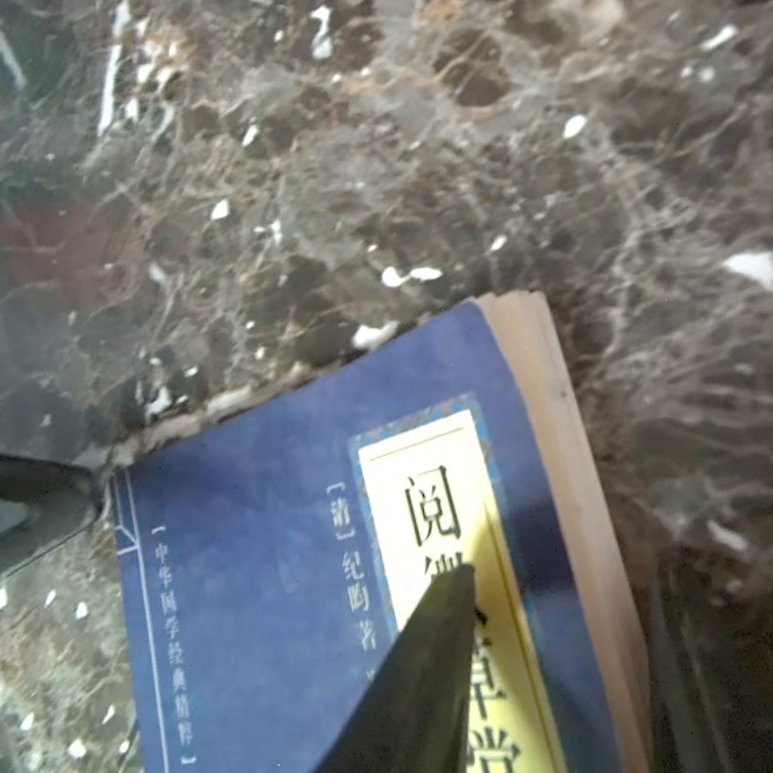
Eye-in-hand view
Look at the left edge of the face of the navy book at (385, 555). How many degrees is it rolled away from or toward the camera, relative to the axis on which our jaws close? 30° away.
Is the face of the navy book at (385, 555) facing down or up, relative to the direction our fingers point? Up.
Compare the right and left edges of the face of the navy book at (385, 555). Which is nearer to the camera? Right.
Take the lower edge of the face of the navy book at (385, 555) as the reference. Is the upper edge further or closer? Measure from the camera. Closer.
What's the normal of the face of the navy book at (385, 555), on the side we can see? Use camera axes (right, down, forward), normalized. [-0.71, 0.10, -0.70]
